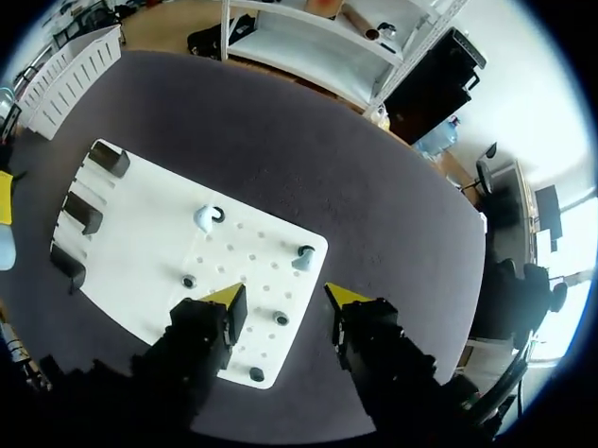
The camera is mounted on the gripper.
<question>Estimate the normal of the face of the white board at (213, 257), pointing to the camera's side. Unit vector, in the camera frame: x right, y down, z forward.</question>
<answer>x=0.27, y=-0.19, z=-0.94</answer>
